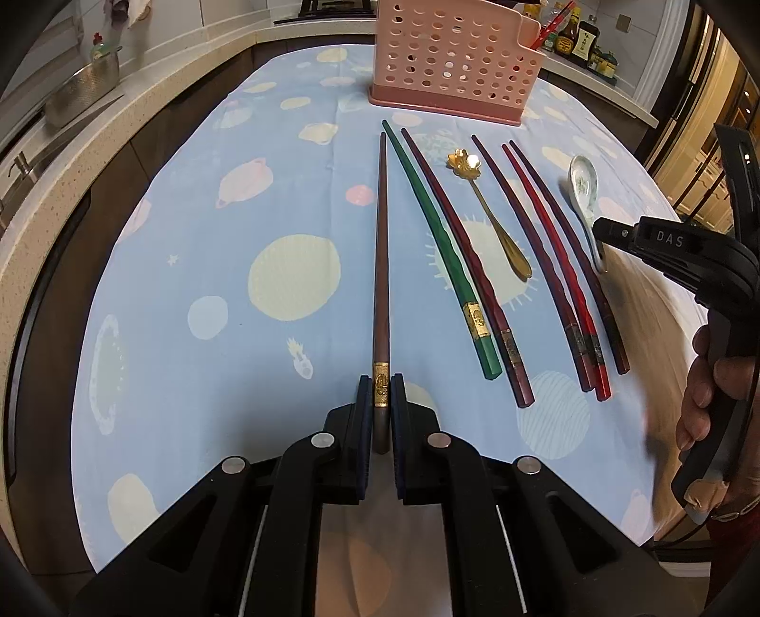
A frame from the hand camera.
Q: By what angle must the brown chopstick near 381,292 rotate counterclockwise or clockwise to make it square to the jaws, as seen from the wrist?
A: turn it counterclockwise by 1°
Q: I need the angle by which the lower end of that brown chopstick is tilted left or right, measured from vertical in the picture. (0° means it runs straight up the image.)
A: 0°
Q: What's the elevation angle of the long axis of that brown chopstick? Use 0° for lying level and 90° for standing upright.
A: 1°
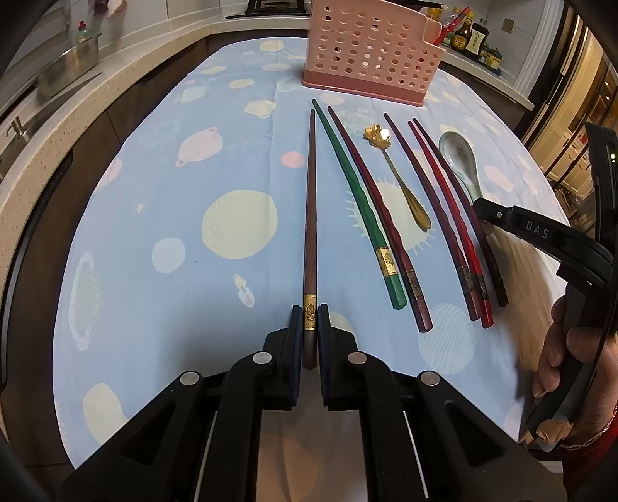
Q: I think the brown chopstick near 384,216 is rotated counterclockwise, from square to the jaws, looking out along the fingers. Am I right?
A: yes
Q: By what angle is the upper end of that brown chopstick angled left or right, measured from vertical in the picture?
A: left by 24°
